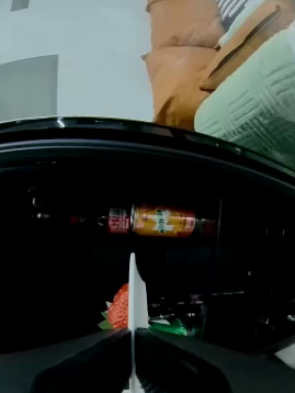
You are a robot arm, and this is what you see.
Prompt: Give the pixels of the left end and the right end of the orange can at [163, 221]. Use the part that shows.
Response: [132, 219] and [195, 225]

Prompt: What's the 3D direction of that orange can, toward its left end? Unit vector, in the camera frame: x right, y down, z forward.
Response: x=-0.98, y=-0.10, z=-0.16

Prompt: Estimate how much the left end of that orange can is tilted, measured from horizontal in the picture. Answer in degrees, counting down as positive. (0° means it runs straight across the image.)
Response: -5

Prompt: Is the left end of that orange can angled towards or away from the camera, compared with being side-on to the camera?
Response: Towards the camera.

